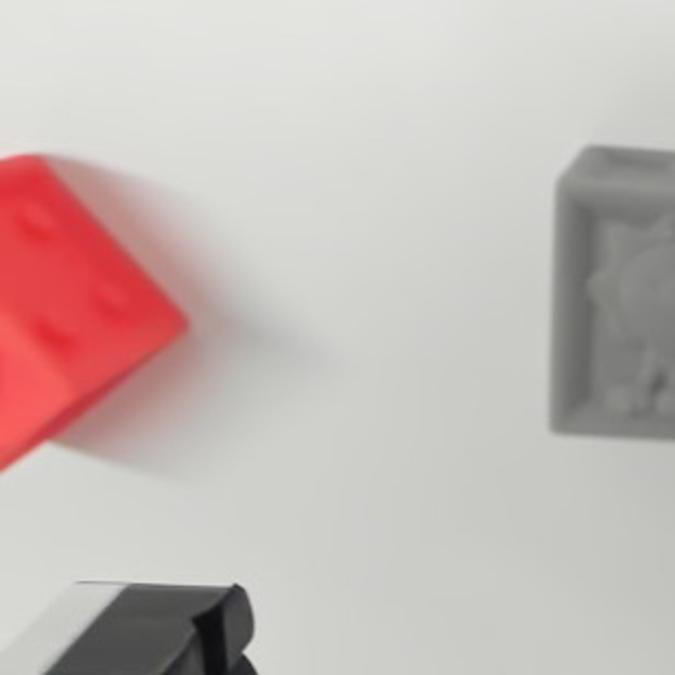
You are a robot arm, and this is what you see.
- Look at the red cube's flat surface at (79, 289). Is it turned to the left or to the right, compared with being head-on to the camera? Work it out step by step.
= Normal (right, down, forward): (0.70, -0.58, -0.42)
Result: To the right
